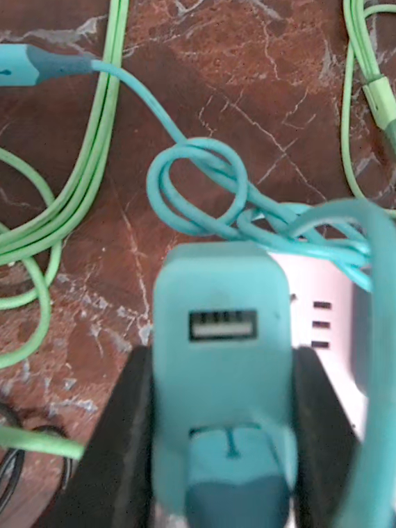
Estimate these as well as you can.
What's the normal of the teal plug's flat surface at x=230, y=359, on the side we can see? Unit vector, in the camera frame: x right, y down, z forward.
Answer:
[0.05, 0.10, -0.99]
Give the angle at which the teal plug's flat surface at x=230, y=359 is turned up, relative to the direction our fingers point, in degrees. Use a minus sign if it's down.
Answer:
38
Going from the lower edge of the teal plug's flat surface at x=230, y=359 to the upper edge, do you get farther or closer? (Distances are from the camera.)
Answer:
Closer
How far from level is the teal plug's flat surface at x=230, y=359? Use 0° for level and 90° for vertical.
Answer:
11°
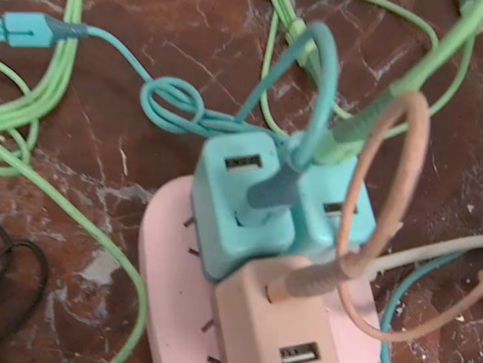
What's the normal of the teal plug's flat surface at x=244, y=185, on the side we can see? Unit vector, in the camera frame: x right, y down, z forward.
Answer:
[0.18, -0.39, -0.90]
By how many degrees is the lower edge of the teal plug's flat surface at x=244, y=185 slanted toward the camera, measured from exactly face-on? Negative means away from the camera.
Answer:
23
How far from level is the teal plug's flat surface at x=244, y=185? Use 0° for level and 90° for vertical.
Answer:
7°
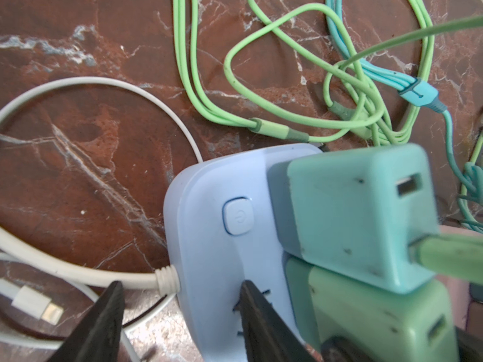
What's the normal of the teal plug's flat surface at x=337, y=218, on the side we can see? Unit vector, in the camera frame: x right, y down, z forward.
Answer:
[-0.75, 0.25, -0.62]
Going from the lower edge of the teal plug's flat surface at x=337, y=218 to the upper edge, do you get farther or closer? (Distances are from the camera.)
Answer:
Closer
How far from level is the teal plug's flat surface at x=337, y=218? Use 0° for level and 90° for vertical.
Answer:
84°
